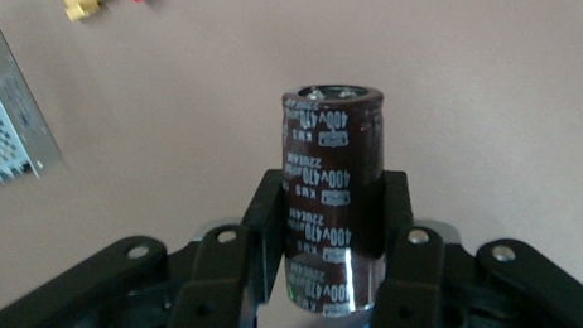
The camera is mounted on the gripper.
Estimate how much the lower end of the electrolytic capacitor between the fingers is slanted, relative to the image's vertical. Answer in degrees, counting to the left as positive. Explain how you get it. Ends: lower (331, 316); upper (336, 85)
Result: 1
